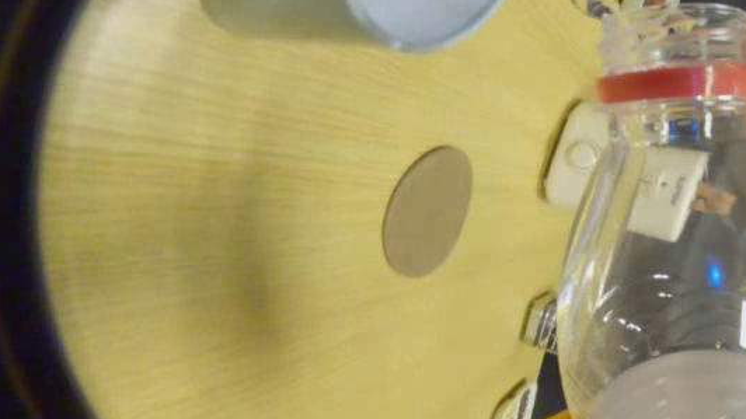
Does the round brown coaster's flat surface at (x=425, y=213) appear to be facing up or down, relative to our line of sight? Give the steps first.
Normal (right, down, forward): x=0.68, y=0.31, z=-0.66
Result: Down.
